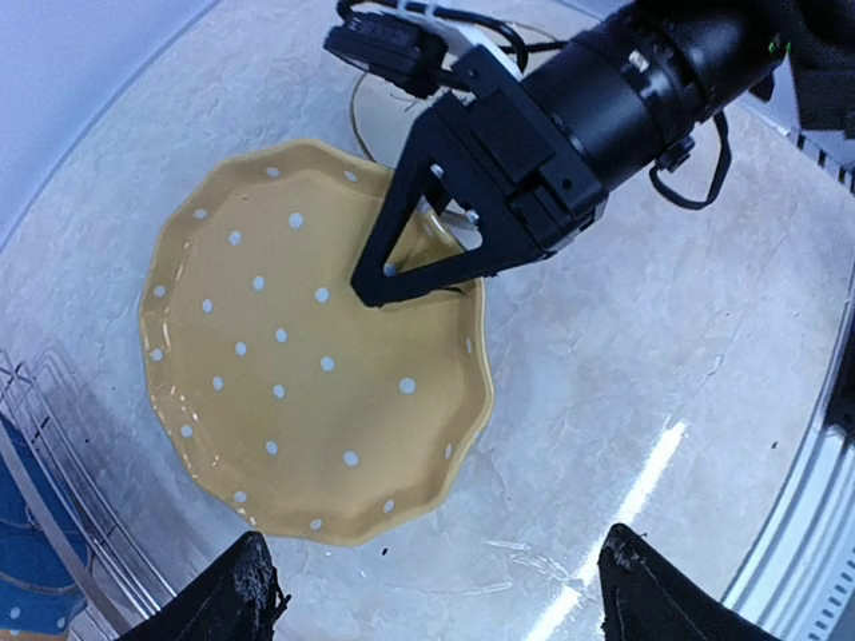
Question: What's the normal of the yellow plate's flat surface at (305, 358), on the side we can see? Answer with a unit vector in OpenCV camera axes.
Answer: [-0.21, 0.10, -0.97]

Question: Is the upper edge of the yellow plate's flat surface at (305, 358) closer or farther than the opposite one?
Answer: closer

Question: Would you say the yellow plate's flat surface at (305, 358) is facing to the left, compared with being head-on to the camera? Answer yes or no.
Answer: yes

